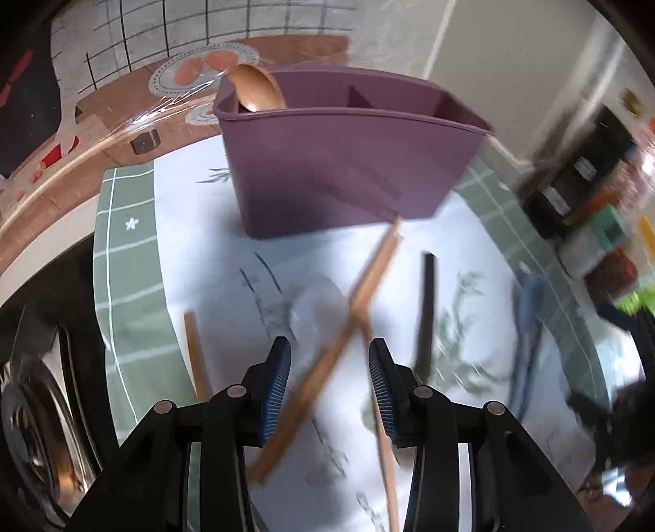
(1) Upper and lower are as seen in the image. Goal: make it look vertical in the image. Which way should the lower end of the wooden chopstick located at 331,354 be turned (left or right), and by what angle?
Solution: turn it 29 deg right
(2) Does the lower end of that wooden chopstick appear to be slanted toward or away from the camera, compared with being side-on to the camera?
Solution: toward the camera
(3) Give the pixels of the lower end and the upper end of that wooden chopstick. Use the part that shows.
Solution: 253,482 and 401,219
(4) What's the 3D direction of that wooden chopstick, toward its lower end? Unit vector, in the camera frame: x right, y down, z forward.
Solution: x=-0.48, y=0.75, z=-0.45
